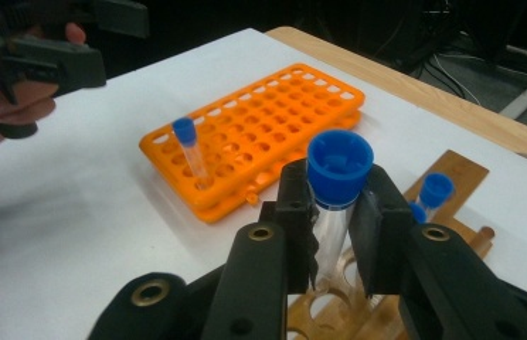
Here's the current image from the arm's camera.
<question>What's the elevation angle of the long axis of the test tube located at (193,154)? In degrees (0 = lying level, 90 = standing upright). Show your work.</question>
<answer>Ends: upper (180,118); lower (206,188)
Axis, lower to upper (right, down, forward): x=-0.08, y=-0.62, z=-0.78
Up: x=-0.11, y=-0.69, z=-0.72
Result: 84 deg.</answer>
